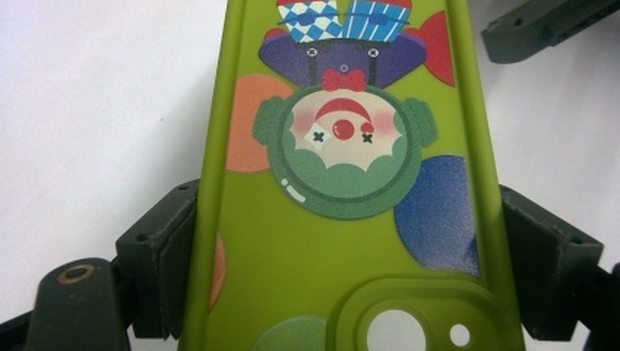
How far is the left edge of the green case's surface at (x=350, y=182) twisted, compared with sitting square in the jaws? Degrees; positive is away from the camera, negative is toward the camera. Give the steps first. Normal (right, down, forward): (-0.01, -0.28, -0.96)
Line between the fingertips: (1.00, 0.00, 0.00)
Result: 1
